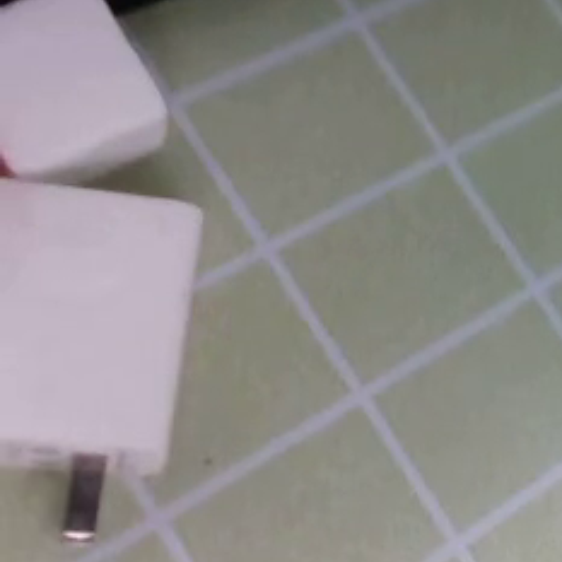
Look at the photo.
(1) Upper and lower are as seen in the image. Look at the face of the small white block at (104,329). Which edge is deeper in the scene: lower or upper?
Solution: The upper edge
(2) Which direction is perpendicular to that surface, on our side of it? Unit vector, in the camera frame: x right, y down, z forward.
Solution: [0.11, -0.30, -0.95]
